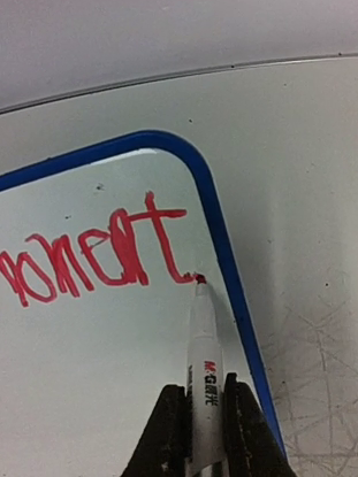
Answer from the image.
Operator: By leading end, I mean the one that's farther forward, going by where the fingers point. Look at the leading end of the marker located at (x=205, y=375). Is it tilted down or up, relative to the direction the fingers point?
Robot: Down.
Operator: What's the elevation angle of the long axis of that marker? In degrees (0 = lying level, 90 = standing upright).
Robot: 34 degrees.
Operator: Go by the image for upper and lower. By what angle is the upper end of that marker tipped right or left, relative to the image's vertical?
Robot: Left by 2 degrees.
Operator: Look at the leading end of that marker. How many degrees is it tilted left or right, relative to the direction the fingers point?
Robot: Left by 1 degree.
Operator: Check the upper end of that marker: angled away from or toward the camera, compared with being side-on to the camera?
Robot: Away.
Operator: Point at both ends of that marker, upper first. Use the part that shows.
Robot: (x=202, y=275) and (x=208, y=476)
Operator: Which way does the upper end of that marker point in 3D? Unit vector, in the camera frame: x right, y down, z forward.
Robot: (0.04, -0.34, 0.94)
